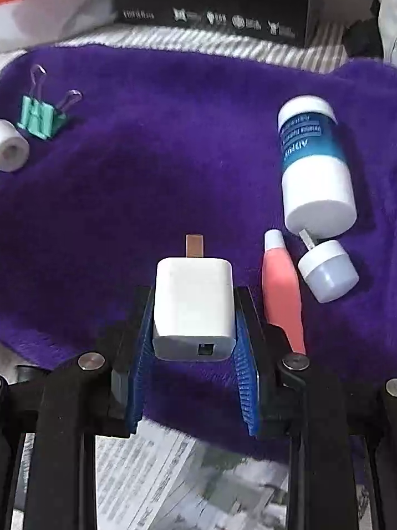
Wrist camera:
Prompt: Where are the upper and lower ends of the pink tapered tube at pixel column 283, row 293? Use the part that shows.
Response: column 267, row 230 and column 297, row 355

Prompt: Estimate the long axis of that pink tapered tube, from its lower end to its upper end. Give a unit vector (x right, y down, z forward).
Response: x=-0.12, y=-0.89, z=0.44

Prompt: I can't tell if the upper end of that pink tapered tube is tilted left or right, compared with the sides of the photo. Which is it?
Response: Left

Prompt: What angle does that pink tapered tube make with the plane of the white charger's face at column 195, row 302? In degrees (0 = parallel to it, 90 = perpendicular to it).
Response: 2°

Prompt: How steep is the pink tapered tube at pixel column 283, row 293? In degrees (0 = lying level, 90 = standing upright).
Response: 3°

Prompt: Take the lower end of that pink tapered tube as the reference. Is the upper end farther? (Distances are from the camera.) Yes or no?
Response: Yes

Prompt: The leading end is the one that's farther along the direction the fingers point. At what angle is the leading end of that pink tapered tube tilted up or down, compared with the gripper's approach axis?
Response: Up by 39°

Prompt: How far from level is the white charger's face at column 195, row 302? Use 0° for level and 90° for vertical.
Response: 5°

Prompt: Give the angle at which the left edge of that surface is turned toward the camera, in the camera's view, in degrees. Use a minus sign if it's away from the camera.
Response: -5

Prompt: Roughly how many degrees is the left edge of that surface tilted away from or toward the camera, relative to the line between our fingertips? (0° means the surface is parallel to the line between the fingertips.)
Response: Away from the camera by 5°

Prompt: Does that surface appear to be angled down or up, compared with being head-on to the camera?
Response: Up

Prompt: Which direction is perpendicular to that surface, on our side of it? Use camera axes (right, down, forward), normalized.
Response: x=-0.08, y=-0.47, z=-0.88

